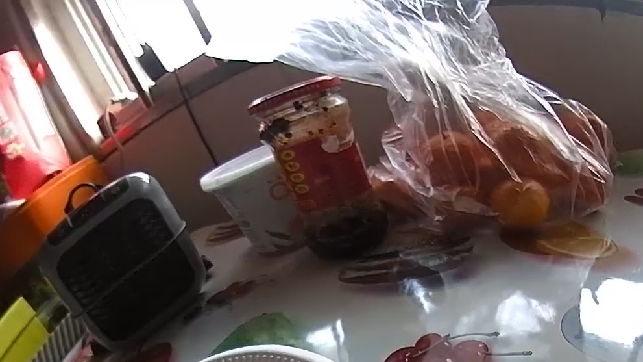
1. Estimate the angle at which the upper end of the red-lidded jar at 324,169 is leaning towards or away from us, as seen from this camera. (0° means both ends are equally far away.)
towards by 13 deg
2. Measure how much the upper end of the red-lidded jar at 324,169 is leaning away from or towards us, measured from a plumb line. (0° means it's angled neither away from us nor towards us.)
0 deg
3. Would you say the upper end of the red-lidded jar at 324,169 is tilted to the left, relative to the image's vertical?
yes
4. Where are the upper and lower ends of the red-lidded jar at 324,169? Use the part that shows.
291,86 and 356,255
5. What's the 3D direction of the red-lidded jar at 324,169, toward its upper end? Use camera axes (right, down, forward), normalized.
x=-0.34, y=-0.91, z=-0.24
